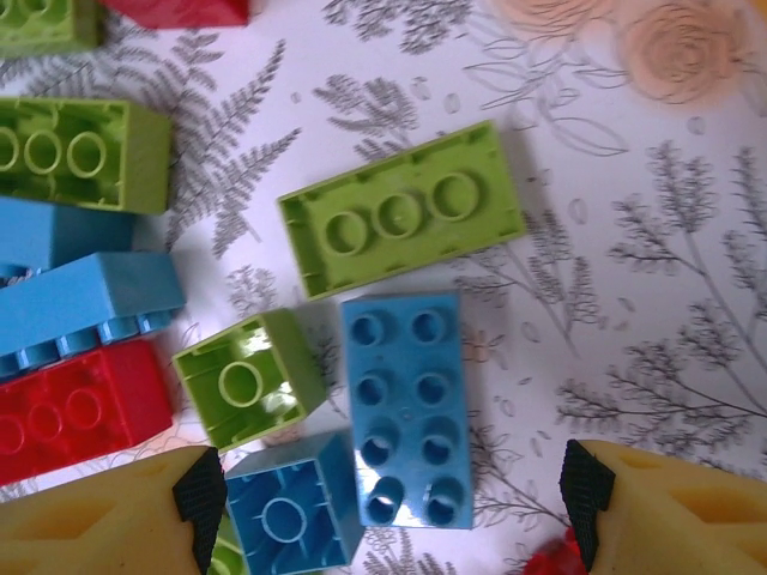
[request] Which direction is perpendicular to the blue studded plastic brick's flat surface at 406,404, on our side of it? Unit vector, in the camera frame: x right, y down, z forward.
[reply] x=-0.21, y=0.06, z=-0.98
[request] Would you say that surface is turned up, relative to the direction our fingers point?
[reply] yes
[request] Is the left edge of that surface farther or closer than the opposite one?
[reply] farther
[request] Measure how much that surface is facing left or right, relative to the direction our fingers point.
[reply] 13 degrees left
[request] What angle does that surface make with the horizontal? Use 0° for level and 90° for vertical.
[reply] 0 degrees
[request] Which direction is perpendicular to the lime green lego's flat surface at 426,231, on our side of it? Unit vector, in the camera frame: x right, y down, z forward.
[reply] x=-0.23, y=0.06, z=-0.97
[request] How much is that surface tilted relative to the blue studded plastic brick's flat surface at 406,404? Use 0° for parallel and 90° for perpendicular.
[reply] 1 degree
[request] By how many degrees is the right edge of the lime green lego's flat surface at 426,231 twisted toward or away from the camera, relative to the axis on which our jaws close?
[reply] 13 degrees toward
